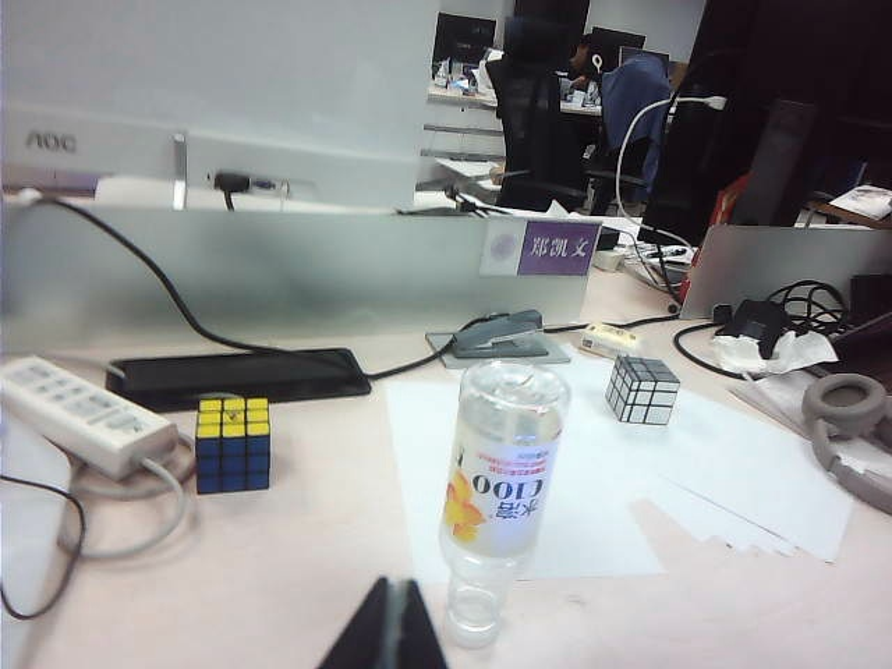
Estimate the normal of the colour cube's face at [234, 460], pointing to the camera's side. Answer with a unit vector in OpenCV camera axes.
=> x=0.29, y=0.45, z=-0.85
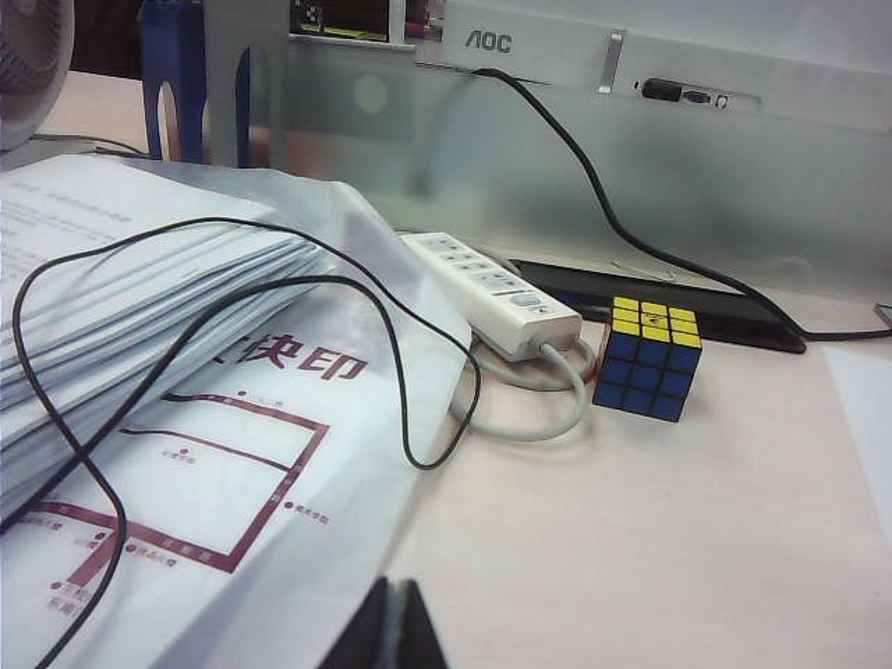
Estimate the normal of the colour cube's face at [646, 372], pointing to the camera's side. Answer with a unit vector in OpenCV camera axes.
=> x=-0.24, y=0.44, z=-0.86
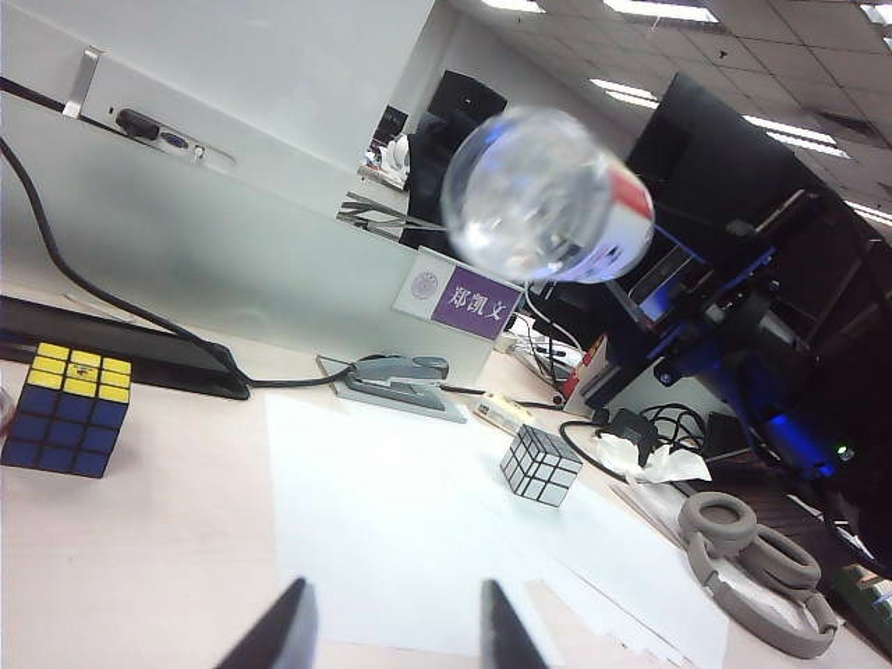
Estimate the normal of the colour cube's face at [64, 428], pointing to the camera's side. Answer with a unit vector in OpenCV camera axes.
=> x=0.39, y=0.42, z=-0.82
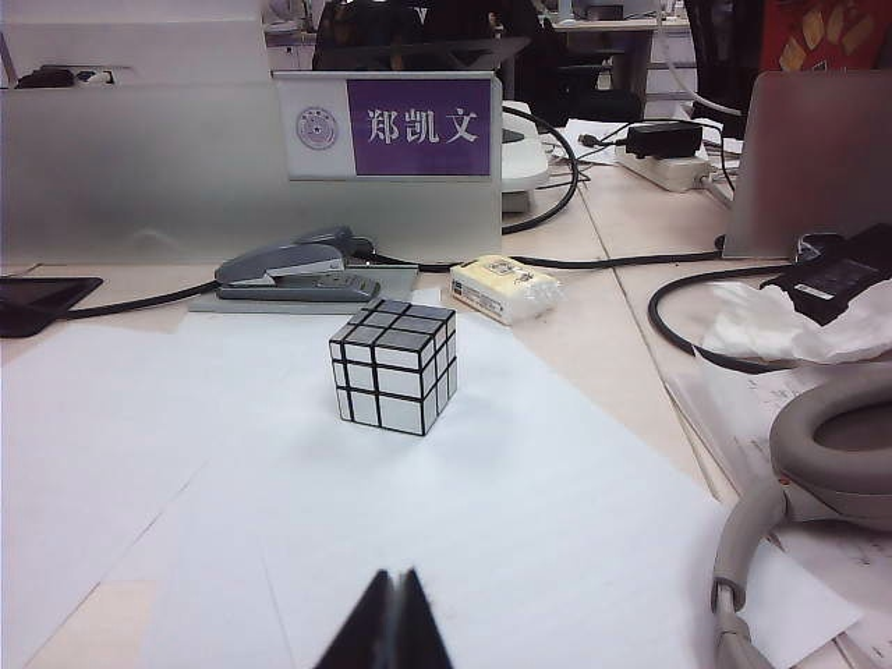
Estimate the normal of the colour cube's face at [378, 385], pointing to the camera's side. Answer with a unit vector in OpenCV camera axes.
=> x=-0.35, y=0.46, z=-0.82
